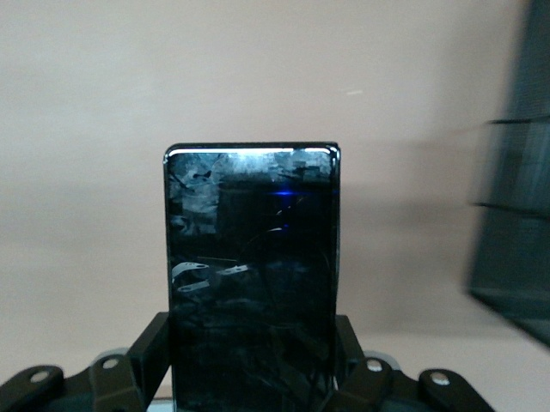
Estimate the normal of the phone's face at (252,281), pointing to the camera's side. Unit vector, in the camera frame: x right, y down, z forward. (-0.05, 0.11, -0.99)
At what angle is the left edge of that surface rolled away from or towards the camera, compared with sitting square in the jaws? 3° away
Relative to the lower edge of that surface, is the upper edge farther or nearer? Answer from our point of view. nearer
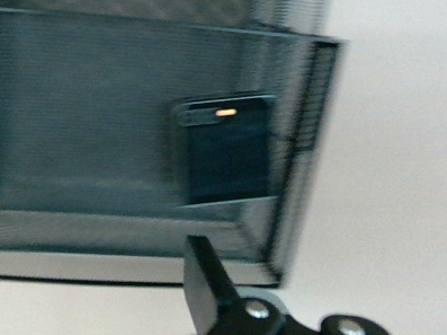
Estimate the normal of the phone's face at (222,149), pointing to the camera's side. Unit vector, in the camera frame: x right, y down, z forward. (0.32, 0.41, -0.85)
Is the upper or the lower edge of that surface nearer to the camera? upper
